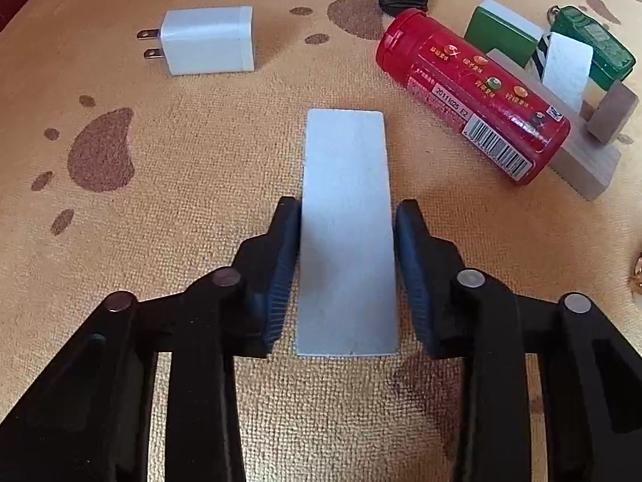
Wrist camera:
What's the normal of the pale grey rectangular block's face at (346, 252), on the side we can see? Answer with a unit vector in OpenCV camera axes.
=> (0.02, -0.26, -0.97)
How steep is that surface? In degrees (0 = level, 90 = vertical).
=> 5°
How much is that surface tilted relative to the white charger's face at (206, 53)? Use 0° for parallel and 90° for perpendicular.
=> 87°
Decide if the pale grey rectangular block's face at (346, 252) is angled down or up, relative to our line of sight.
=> up
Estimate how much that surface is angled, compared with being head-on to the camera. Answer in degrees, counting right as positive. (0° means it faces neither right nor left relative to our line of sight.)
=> 5
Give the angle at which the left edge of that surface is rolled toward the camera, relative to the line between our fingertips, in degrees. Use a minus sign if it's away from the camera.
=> 4
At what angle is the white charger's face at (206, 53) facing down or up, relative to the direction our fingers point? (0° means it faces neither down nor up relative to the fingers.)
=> down by 37°
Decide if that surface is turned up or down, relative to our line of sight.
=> down
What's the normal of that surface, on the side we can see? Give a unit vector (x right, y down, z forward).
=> (0.11, 0.94, -0.32)
